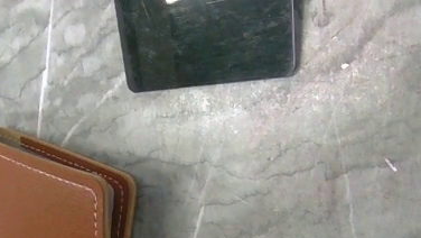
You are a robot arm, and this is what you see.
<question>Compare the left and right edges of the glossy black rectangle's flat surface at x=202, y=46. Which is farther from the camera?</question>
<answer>The left edge</answer>
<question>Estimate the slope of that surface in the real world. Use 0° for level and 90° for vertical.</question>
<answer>7 degrees</answer>
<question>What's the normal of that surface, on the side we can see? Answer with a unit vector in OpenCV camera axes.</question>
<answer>x=-0.52, y=0.15, z=-0.84</answer>
